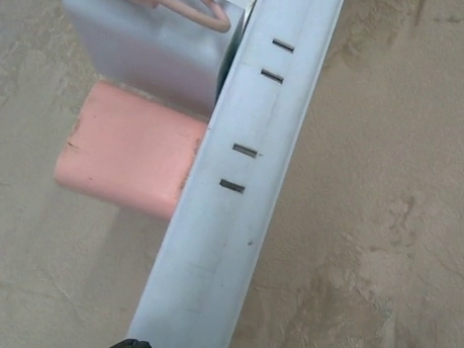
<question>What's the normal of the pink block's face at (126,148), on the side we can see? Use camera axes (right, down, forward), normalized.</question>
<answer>[-0.14, -0.29, -0.95]</answer>
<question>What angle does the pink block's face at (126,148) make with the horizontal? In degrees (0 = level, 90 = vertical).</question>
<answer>24°</answer>
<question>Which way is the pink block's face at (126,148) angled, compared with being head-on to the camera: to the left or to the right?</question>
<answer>Left</answer>
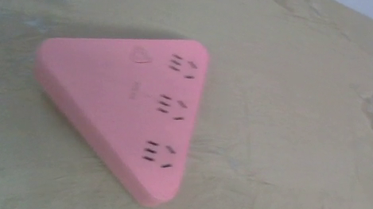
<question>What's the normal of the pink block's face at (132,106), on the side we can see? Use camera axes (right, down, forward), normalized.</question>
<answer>[0.43, -0.40, -0.81]</answer>
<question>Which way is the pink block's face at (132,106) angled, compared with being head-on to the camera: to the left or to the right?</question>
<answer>Right</answer>
